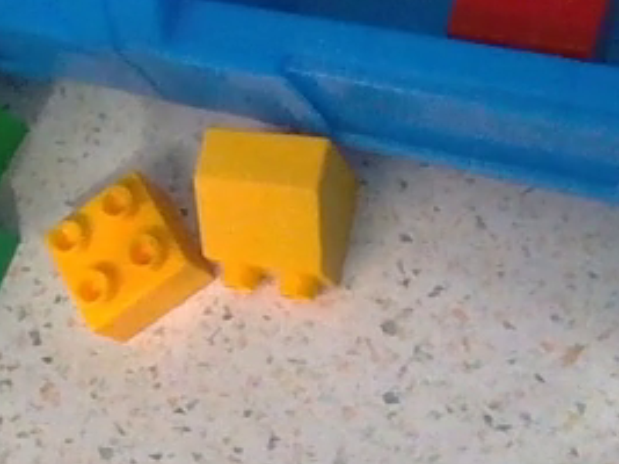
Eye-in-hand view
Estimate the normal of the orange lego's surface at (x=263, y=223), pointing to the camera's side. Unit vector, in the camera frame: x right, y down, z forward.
(-0.33, 0.48, -0.81)

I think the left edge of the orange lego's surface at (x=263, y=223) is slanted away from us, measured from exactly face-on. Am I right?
yep

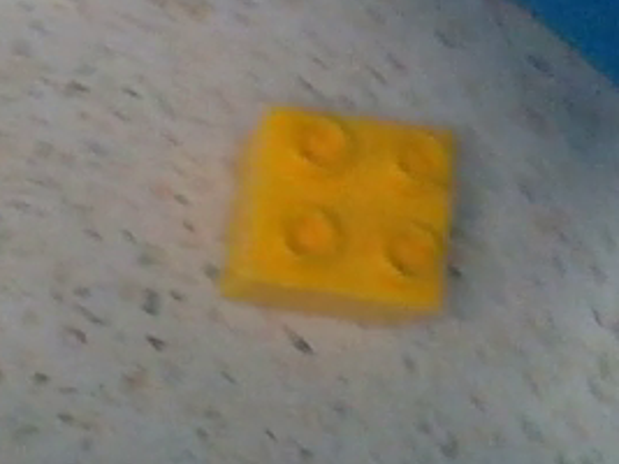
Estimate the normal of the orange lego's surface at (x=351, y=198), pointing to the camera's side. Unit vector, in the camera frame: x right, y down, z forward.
(0.30, -0.20, -0.93)

